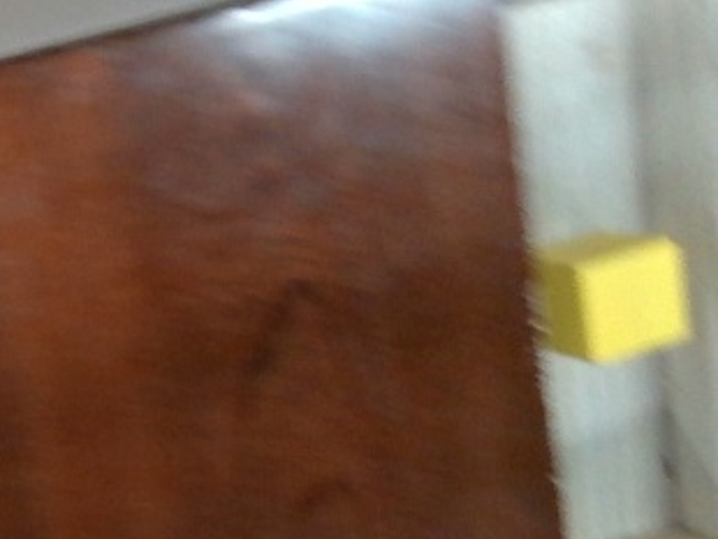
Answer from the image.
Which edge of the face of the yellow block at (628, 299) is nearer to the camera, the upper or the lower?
upper
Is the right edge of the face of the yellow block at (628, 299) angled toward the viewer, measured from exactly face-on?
no
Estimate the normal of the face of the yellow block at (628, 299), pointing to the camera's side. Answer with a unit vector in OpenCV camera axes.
[0.45, 0.11, -0.89]
